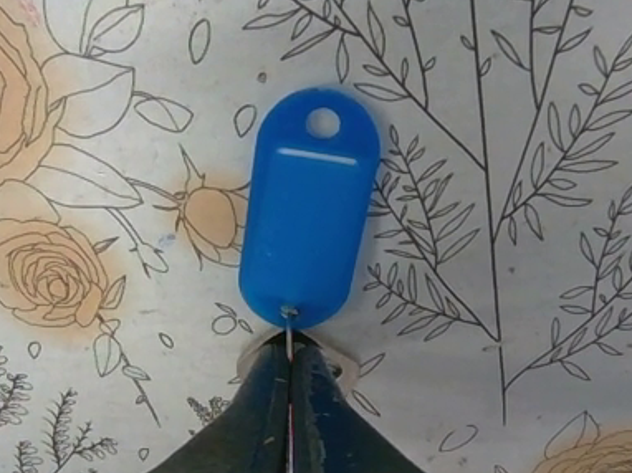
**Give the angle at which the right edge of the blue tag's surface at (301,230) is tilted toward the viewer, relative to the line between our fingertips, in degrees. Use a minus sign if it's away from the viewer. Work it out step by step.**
Normal (right, down, forward): [-0.01, 0.48, -0.88]
Line between the fingertips: [1.00, -0.01, 0.02]
Result: 2

